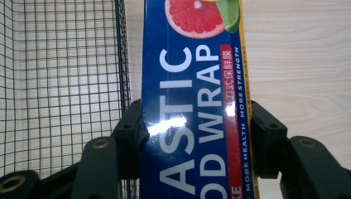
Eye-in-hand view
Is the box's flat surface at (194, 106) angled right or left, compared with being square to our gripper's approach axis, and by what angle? Left by 3°
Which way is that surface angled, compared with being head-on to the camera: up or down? Up
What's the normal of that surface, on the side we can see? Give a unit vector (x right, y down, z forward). x=-0.04, y=-0.20, z=-0.98
